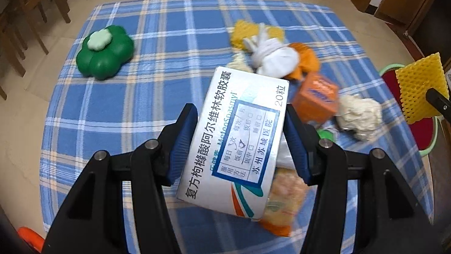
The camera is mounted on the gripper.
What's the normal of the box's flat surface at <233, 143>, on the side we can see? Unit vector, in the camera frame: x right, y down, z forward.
x=-0.02, y=-0.24, z=-0.97
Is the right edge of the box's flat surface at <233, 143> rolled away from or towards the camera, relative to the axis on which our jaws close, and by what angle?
Away from the camera by 3 degrees
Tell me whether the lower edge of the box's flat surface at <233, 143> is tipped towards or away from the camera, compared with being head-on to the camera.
Towards the camera
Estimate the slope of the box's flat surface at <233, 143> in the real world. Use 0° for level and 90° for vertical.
10 degrees
